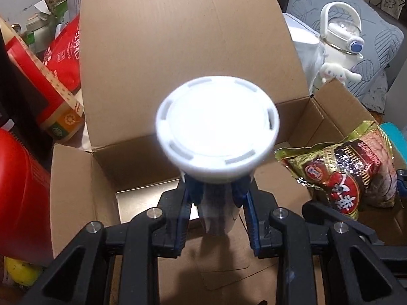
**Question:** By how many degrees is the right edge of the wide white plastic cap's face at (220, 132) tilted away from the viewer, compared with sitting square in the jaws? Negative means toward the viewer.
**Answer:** -3

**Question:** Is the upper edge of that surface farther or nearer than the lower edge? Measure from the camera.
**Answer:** Farther.

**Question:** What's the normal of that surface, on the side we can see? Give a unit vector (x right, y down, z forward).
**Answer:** (-0.09, -0.42, -0.90)

